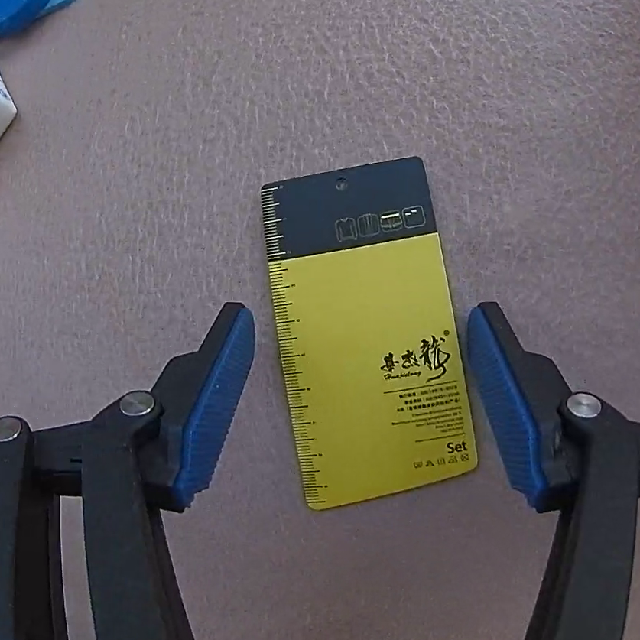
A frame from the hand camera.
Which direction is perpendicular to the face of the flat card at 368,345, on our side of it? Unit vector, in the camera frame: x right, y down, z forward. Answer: (-0.23, -0.01, -0.97)
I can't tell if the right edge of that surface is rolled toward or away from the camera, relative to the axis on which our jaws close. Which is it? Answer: toward
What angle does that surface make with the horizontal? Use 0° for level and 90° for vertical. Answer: 1 degree
